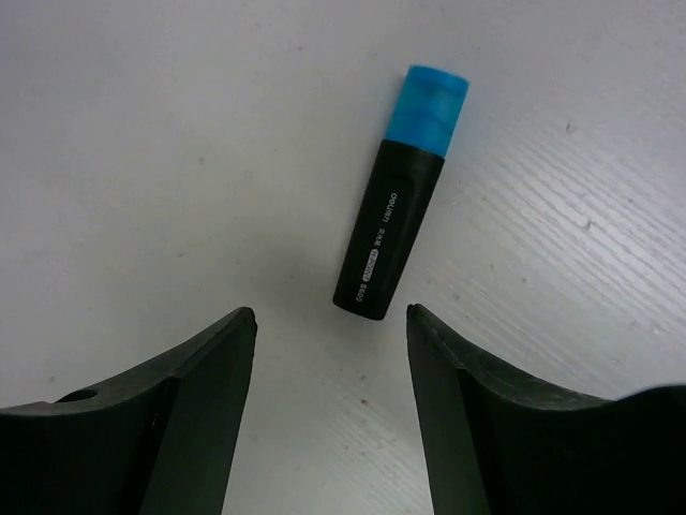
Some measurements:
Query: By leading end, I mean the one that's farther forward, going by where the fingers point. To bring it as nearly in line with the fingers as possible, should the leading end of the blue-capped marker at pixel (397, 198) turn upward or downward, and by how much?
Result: Turn it 47 degrees down.
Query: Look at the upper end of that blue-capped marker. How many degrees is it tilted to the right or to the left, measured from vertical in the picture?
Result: 20 degrees right.
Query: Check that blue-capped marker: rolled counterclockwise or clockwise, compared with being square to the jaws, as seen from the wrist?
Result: CW.
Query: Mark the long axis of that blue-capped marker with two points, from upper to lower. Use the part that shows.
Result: (443, 71) and (355, 313)
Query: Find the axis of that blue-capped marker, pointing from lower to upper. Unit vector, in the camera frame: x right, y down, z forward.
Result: [0.33, -0.94, -0.11]
